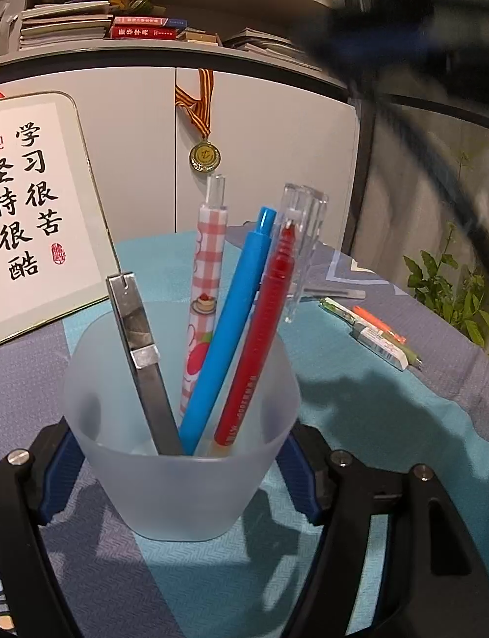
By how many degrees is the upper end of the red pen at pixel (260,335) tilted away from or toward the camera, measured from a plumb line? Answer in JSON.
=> {"direction": "away", "degrees": 15}
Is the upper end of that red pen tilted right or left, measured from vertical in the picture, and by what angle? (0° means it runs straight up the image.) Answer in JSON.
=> {"direction": "right", "degrees": 18}
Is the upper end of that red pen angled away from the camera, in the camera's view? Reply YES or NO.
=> NO
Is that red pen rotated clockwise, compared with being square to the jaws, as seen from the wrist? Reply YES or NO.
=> YES
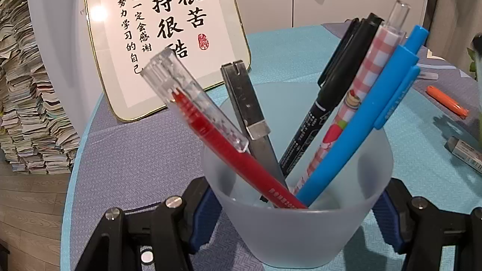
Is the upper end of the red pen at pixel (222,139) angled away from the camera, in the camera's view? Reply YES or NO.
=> NO
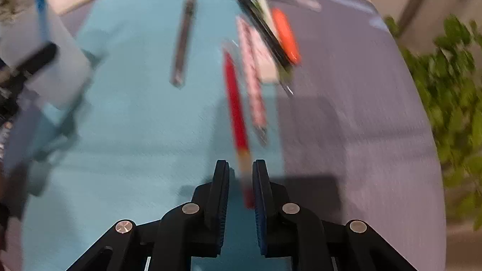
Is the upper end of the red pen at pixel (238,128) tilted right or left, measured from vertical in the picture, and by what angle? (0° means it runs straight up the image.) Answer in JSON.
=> {"direction": "left", "degrees": 9}
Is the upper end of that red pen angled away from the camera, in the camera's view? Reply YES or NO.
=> YES
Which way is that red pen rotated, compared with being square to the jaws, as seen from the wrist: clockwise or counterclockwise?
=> Counterclockwise
